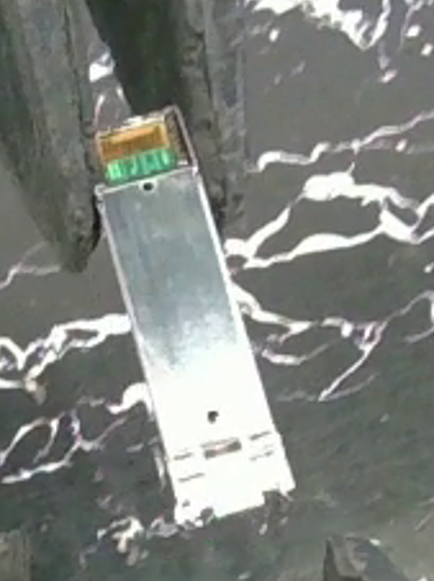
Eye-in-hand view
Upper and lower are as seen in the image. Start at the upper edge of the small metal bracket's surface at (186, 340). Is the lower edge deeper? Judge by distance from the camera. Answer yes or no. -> no
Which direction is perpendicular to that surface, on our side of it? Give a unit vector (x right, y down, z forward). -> [-0.07, -0.39, -0.92]
